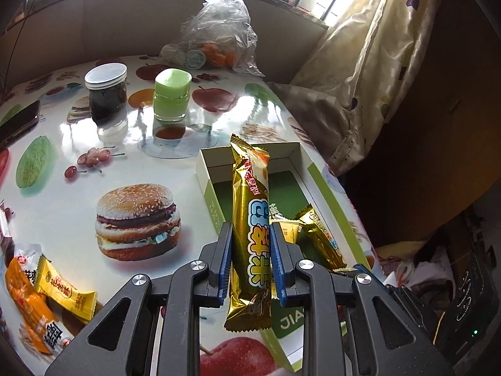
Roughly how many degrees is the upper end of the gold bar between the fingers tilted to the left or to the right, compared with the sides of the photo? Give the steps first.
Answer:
Ends: upper [251, 134]; lower [249, 332]
Result: 1 degree right
